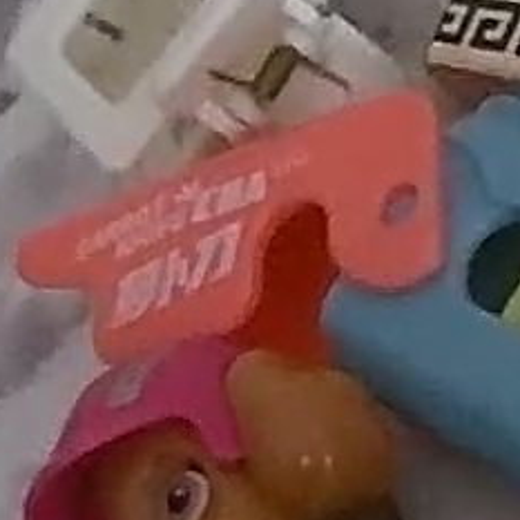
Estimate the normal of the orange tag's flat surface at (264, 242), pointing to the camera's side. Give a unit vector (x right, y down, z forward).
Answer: (-0.56, -0.54, -0.63)
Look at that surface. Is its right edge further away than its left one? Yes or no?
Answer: No.
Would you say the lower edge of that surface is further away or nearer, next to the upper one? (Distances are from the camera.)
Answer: Nearer.
